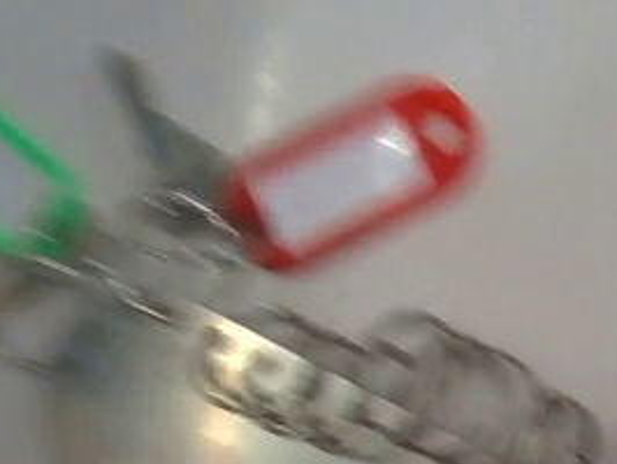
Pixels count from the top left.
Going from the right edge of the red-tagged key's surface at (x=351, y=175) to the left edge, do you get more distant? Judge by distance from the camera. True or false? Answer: True.
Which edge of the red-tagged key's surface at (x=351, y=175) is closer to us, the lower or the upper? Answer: Lower.
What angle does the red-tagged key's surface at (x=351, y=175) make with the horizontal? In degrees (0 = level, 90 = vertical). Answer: 0°.
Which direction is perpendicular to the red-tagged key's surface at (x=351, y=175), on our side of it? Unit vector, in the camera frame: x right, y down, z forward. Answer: x=-0.33, y=-0.30, z=-0.89
